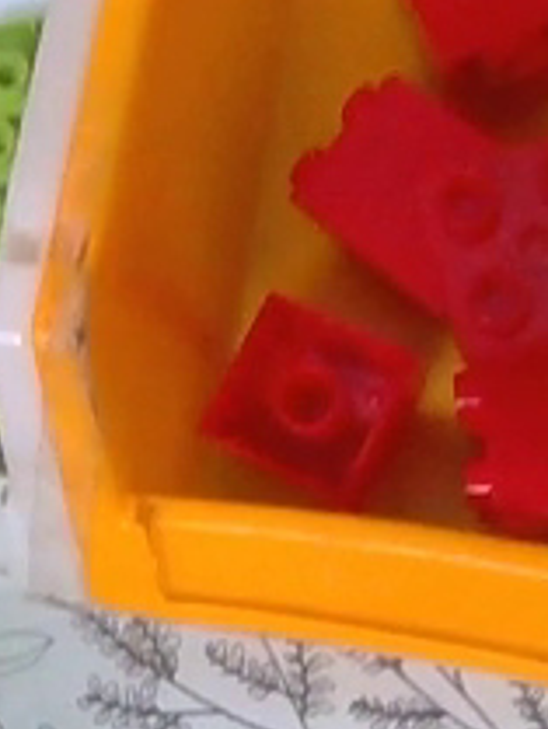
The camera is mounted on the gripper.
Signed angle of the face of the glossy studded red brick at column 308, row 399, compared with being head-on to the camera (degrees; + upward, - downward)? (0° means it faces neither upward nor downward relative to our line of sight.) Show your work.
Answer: Normal (right, down, forward): [-0.10, -0.06, -0.99]
Result: 2
